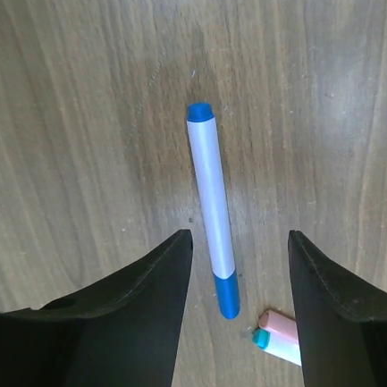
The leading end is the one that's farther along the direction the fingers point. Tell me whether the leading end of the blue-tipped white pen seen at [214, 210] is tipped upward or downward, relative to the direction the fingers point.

Up.

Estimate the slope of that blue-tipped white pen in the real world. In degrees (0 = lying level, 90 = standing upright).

1 degree.

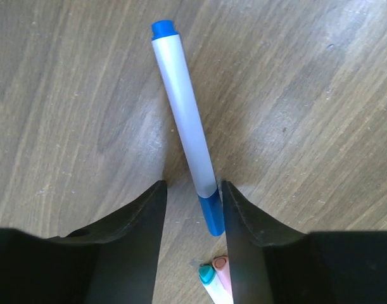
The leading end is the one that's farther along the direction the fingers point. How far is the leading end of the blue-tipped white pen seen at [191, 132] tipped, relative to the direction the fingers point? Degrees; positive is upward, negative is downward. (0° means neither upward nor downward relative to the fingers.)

64

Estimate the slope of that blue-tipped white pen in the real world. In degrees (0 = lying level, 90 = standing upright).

0 degrees.

